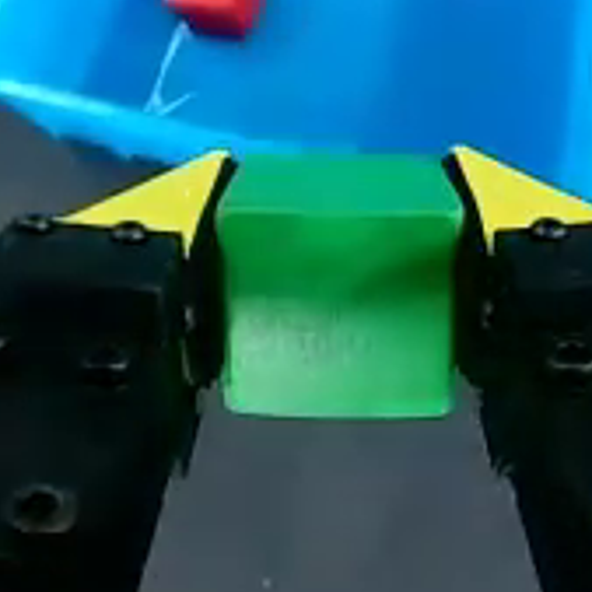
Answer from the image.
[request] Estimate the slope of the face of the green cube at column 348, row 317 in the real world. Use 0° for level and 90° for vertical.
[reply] 28°
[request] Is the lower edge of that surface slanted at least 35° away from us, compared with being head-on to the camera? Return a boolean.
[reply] False
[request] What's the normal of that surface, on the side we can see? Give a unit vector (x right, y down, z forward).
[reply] x=-0.06, y=0.34, z=-0.94
